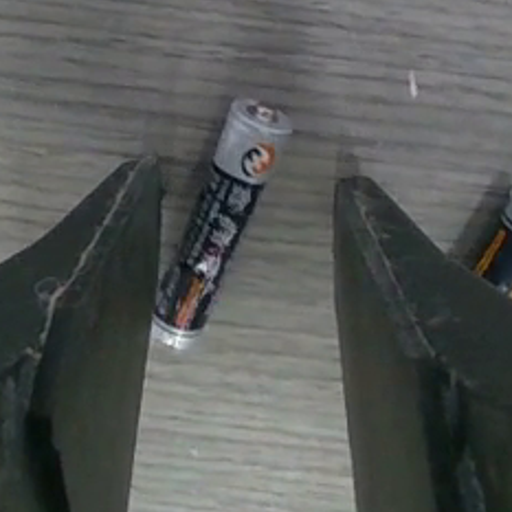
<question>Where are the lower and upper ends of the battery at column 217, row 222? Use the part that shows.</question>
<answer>column 164, row 343 and column 267, row 105</answer>
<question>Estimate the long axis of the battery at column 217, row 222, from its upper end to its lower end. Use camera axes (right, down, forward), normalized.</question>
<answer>(-0.37, 0.80, 0.48)</answer>
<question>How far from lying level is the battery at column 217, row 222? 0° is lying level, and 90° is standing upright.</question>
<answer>0 degrees</answer>
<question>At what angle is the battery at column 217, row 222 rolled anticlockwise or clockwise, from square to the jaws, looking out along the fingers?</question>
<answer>Clockwise by 25 degrees</answer>
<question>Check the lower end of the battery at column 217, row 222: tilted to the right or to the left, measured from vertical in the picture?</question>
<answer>To the left</answer>
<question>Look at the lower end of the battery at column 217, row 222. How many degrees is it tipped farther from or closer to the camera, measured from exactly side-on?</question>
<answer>Farther from the camera by 28 degrees</answer>
